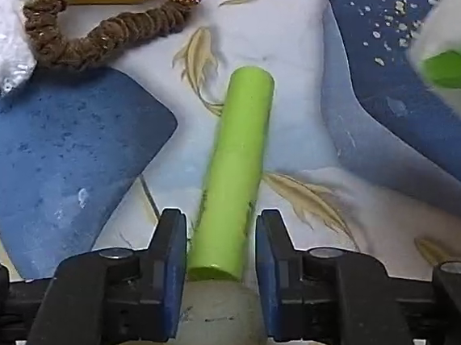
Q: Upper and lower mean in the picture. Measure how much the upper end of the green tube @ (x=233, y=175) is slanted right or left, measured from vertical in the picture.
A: Right by 10 degrees
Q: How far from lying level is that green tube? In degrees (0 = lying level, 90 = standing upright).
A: 3 degrees
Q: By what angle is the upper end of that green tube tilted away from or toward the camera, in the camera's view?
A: Away from the camera by 40 degrees
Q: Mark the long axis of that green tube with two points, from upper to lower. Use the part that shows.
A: (x=252, y=66) and (x=212, y=284)
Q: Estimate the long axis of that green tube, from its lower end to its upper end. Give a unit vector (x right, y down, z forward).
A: x=0.14, y=-0.77, z=0.62
